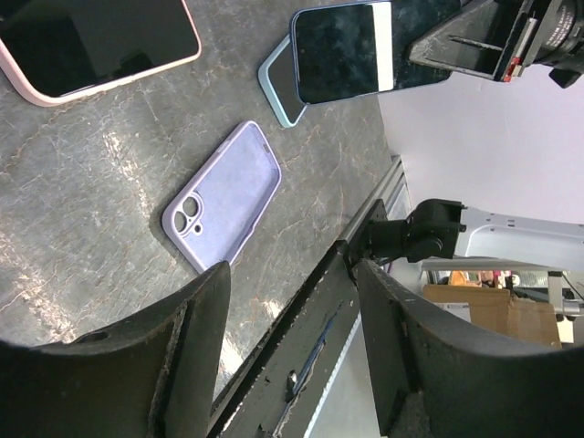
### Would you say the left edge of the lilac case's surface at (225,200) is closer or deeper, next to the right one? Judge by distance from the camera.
closer

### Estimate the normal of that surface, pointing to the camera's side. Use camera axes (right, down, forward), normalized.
[0.85, -0.06, -0.53]

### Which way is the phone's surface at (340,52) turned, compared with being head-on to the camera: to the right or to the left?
to the right

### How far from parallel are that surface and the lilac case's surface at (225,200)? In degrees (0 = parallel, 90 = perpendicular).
49°

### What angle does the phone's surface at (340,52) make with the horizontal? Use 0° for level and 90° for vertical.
49°

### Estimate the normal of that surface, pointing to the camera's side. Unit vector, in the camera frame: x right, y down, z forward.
[0.27, 0.45, -0.85]

